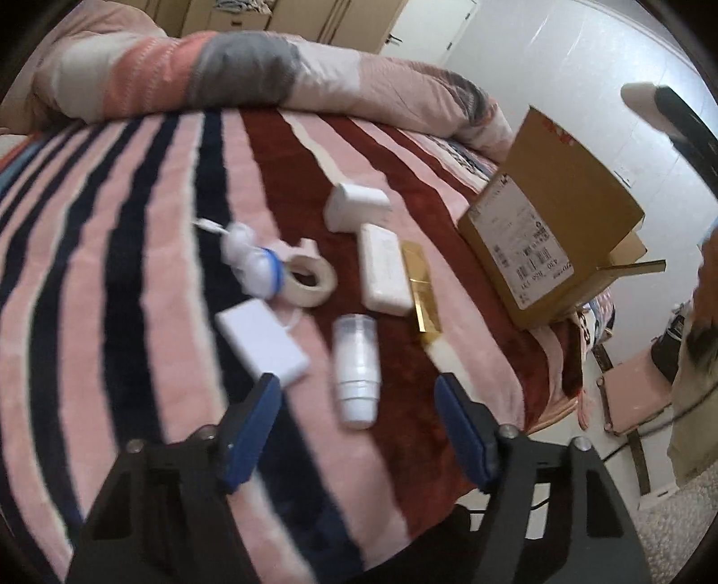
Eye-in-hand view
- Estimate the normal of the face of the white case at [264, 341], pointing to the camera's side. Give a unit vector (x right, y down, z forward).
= (0.36, -0.64, -0.68)
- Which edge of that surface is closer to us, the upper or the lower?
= Lower
